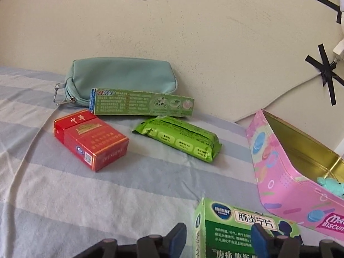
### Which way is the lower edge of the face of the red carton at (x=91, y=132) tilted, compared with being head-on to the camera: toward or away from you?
toward

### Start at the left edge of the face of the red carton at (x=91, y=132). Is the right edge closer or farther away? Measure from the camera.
farther away

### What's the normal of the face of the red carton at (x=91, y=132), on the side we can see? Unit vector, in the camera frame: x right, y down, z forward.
[0.32, -0.83, -0.45]

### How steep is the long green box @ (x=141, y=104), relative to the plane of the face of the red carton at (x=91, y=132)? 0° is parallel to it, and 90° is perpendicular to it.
2°

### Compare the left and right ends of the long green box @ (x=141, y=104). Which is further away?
right

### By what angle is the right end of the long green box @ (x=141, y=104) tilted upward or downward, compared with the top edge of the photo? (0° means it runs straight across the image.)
3° down

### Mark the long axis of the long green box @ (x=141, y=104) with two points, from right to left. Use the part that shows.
(x=193, y=108) and (x=89, y=102)

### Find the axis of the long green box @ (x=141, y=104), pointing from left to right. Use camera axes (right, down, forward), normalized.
[0.79, 0.01, 0.61]

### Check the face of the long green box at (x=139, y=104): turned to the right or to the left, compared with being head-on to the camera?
right

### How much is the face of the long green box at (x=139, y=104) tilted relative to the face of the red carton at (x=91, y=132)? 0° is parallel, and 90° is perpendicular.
65°

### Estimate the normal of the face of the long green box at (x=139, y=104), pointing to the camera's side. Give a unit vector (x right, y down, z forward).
[0.60, 0.14, -0.78]

